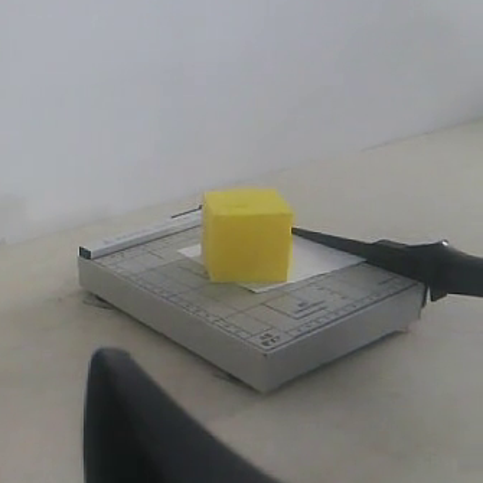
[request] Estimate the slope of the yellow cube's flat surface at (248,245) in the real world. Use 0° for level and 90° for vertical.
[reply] 89 degrees
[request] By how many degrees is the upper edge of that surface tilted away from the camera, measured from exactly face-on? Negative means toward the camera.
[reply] -24
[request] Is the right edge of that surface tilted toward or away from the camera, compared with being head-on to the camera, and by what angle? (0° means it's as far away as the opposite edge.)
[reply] away by 10 degrees
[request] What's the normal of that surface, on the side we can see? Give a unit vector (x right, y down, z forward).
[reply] [0.15, 0.39, -0.91]
